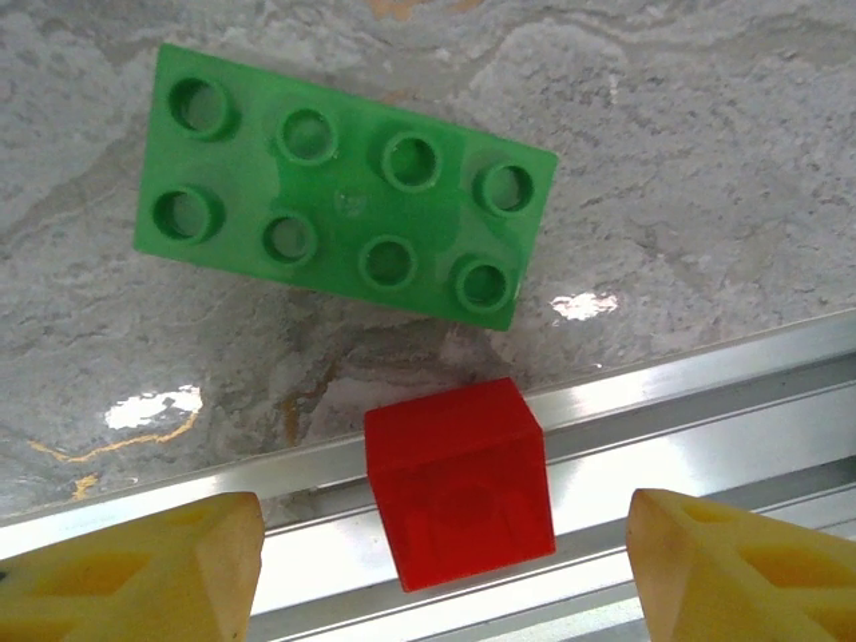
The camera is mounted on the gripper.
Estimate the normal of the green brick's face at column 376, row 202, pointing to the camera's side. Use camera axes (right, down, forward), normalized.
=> [0.10, 0.23, -0.97]
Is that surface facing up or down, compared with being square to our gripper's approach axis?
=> Up.
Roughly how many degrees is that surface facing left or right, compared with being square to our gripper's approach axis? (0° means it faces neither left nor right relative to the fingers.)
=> 7 deg right.
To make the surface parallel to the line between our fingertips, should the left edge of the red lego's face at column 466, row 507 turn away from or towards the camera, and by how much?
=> Turn it 8 deg away from the camera.
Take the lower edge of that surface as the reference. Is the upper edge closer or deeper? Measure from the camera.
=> Closer.
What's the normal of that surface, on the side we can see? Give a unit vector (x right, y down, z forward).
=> [0.12, 0.29, -0.95]
